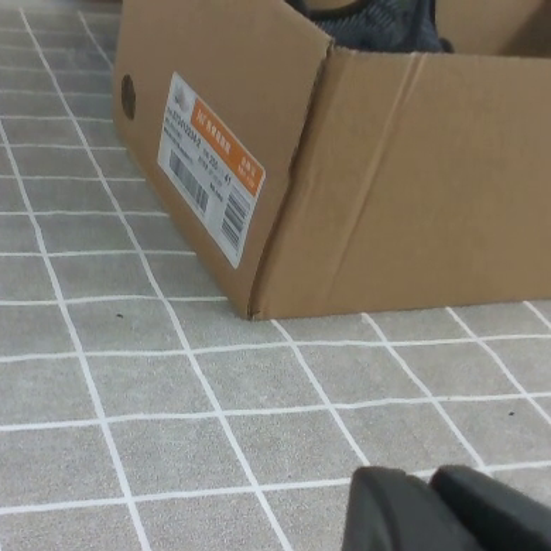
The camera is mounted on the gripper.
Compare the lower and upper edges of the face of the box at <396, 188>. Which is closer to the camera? Upper.
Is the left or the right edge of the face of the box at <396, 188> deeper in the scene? Right.
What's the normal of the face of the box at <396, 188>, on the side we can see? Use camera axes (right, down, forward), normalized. [0.43, 0.61, -0.67]
